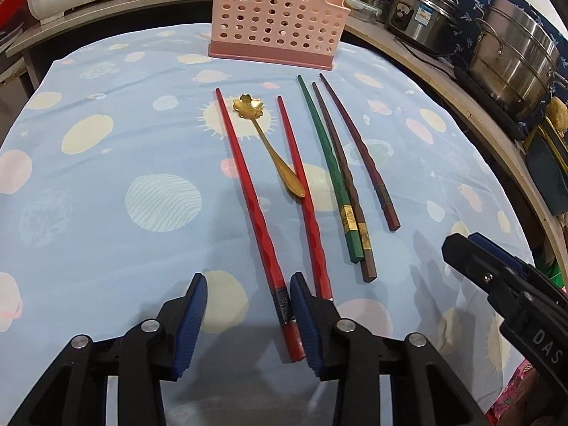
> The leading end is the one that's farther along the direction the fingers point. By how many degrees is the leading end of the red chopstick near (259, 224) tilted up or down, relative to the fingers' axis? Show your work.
Ends: upper (217, 88); lower (298, 361)
Axis, lower to upper (right, down, forward): x=-0.30, y=-0.83, z=0.47
Fingers: x=-0.15, y=-0.26, z=0.95
Result: up by 43°
